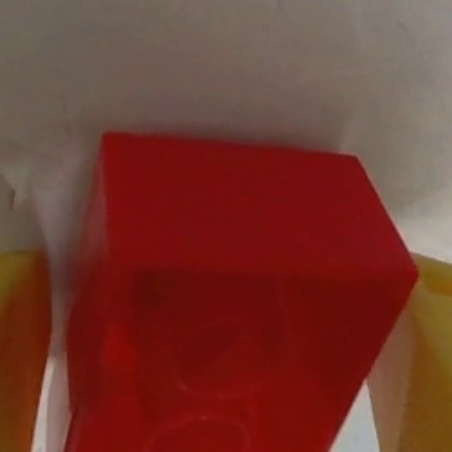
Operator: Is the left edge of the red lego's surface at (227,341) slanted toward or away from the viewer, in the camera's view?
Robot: toward
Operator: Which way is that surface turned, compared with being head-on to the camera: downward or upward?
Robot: down
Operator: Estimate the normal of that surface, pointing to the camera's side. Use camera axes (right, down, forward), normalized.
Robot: [0.16, 0.70, -0.69]
